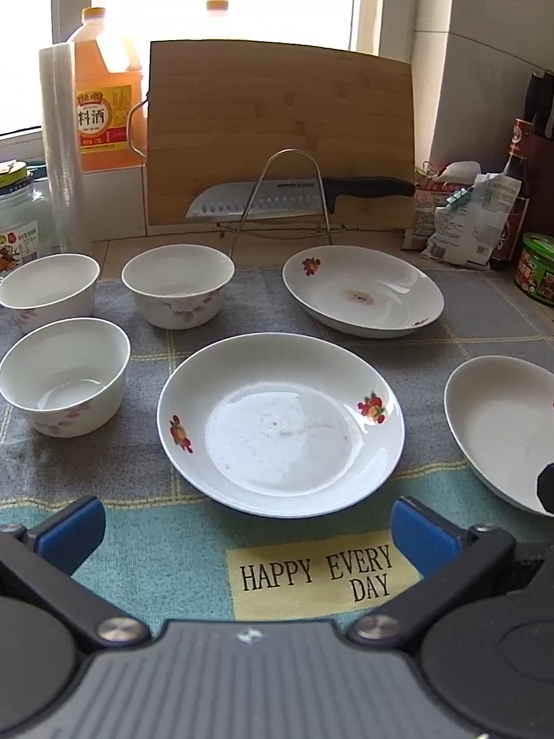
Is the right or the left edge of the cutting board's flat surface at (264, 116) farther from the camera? Right.
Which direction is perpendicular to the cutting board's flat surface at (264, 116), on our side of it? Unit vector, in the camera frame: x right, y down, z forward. (0.21, 0.31, -0.93)
